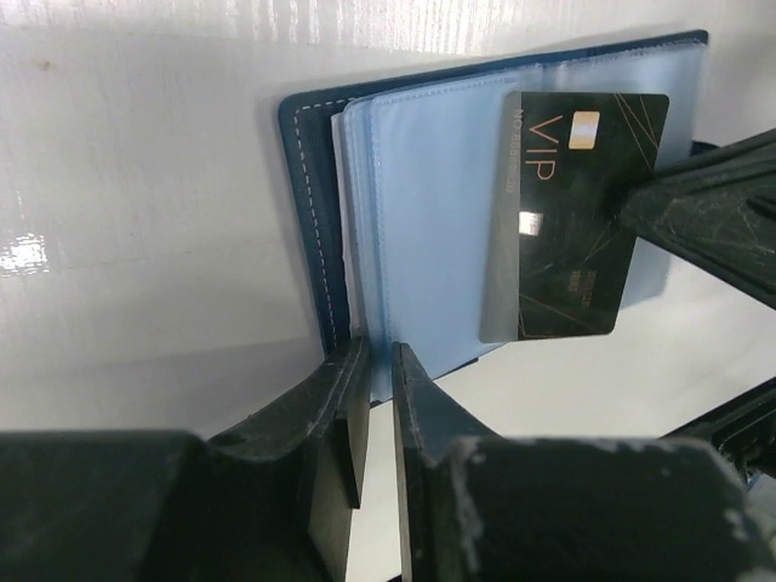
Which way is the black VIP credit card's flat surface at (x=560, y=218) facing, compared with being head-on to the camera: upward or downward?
downward

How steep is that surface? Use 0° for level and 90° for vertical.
15 deg

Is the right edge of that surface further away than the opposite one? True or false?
true

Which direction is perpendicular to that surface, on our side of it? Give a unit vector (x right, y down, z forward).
x=0.25, y=0.41, z=-0.88

